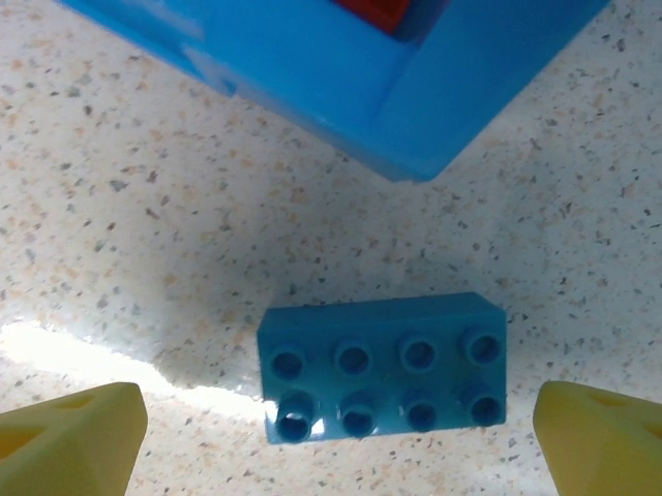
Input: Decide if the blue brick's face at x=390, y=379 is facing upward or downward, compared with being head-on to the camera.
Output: down
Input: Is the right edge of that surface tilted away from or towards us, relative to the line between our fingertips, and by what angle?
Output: 2 degrees away
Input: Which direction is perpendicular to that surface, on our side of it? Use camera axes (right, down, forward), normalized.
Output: (0.02, 0.11, -0.99)
